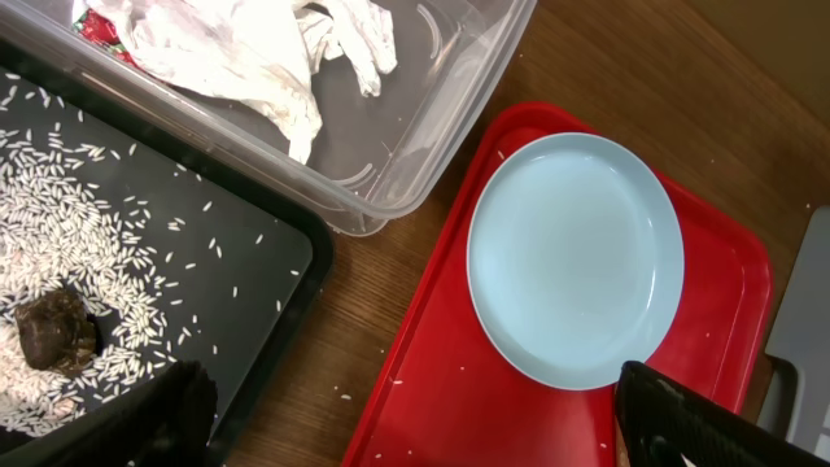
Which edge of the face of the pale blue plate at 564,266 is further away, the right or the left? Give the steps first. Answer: Normal (right, down, forward): (0.27, -0.04, -0.96)
Result: right
